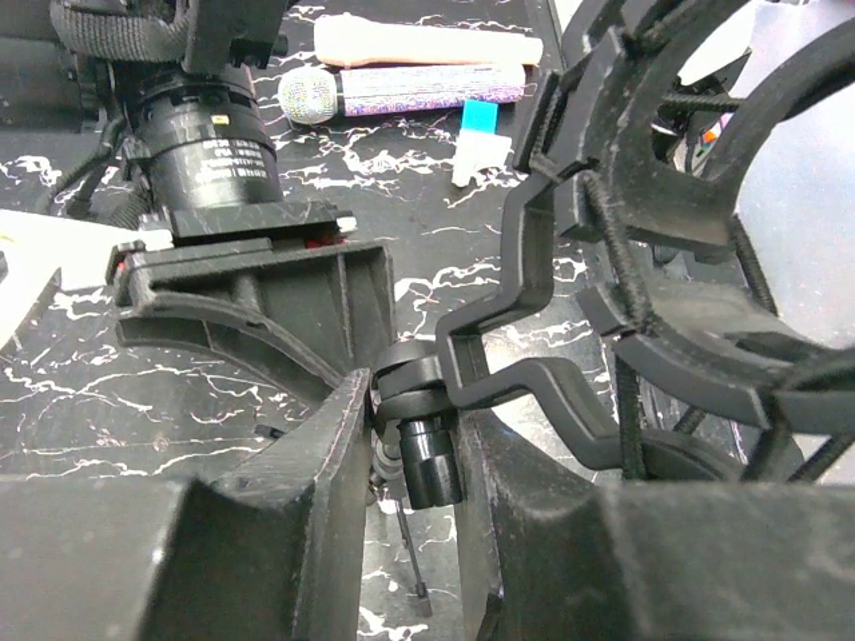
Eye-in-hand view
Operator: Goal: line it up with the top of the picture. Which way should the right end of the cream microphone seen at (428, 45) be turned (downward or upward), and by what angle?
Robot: turn it upward by 3°
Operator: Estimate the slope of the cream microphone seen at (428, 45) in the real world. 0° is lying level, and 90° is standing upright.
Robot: 3°
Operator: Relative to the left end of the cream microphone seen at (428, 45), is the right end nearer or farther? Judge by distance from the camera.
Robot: farther
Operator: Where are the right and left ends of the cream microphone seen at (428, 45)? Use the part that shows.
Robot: (542, 51) and (315, 40)
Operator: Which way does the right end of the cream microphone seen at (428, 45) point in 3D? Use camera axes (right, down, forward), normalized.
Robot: x=0.98, y=-0.03, z=0.18
